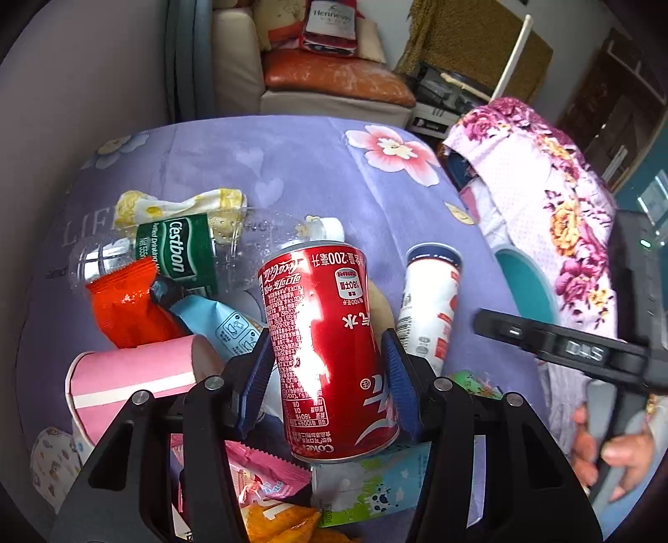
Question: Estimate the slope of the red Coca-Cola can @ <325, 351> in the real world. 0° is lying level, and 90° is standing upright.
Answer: 9 degrees

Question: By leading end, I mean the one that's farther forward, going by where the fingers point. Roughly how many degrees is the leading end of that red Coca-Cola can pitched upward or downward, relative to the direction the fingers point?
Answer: 56 degrees up

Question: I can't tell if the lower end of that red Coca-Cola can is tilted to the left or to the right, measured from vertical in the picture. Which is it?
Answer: right

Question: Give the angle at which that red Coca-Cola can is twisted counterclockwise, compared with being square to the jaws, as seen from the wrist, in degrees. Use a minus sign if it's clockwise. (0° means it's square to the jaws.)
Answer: 11

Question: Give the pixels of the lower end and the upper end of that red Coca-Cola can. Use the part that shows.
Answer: <344, 460> and <308, 240>

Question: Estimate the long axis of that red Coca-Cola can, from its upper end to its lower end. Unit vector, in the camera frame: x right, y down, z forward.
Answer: x=0.17, y=0.94, z=-0.31

